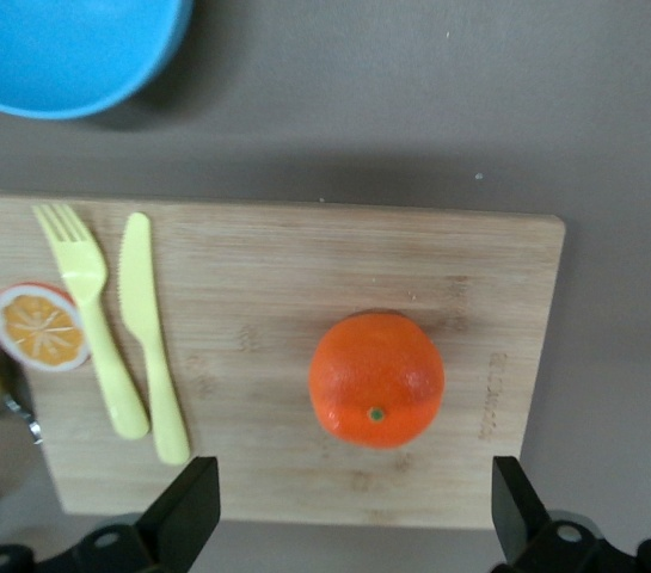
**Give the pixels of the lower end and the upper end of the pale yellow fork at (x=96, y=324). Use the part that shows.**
(x=133, y=440) and (x=58, y=201)

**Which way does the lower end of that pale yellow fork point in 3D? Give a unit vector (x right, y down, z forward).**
x=0.09, y=0.93, z=0.37

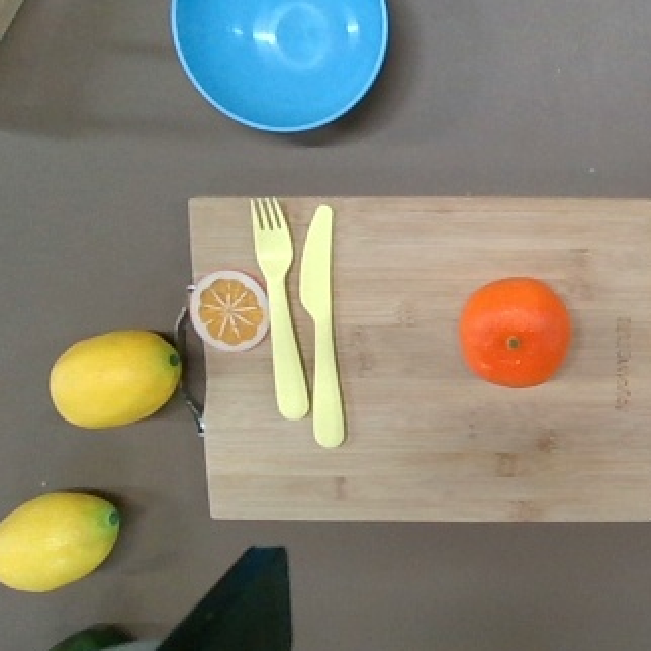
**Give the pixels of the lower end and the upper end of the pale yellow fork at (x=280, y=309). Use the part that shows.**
(x=292, y=420) and (x=267, y=197)

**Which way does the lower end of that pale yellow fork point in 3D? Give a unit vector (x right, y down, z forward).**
x=0.11, y=0.98, z=0.19

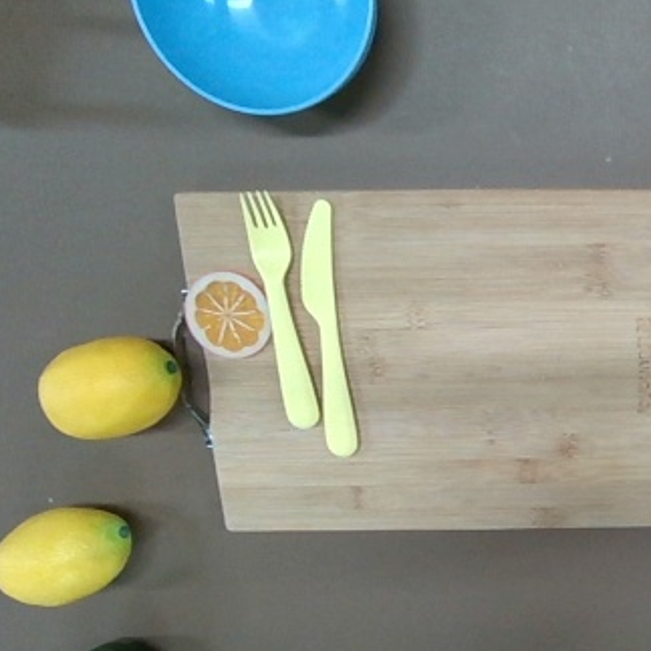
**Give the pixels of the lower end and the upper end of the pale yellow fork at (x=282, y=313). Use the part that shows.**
(x=304, y=428) and (x=258, y=192)

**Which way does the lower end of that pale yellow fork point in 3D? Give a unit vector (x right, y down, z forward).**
x=0.15, y=0.98, z=0.13

